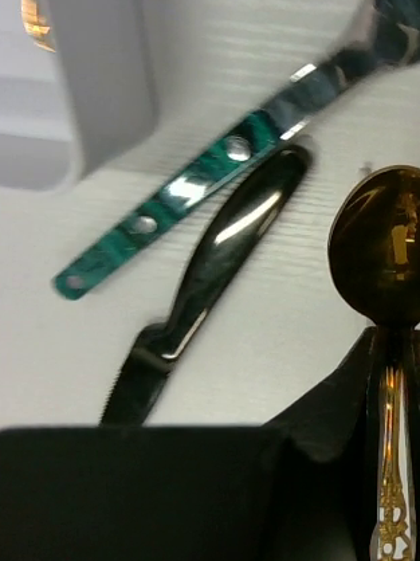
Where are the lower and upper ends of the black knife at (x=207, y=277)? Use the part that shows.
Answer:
(x=110, y=429) and (x=295, y=141)
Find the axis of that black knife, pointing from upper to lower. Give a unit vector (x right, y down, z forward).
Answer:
[-0.39, 0.62, 0.68]
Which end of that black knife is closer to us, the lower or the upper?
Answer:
The upper end
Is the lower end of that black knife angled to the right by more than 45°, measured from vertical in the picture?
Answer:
Nope
